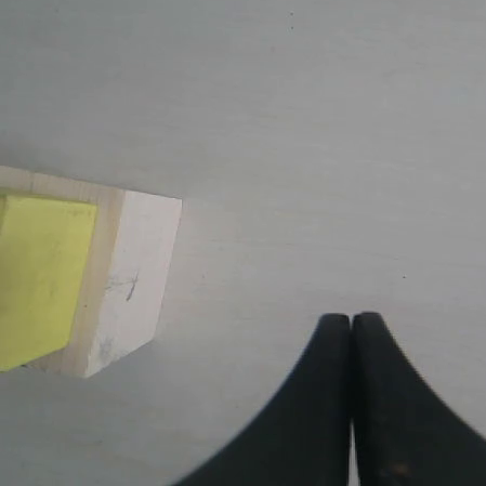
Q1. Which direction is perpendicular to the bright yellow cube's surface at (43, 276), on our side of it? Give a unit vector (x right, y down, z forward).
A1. (0.96, 0.19, -0.18)

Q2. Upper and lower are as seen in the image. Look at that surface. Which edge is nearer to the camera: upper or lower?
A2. the upper edge

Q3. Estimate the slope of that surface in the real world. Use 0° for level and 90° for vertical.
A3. 89°

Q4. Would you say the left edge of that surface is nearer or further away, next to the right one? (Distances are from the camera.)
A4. nearer

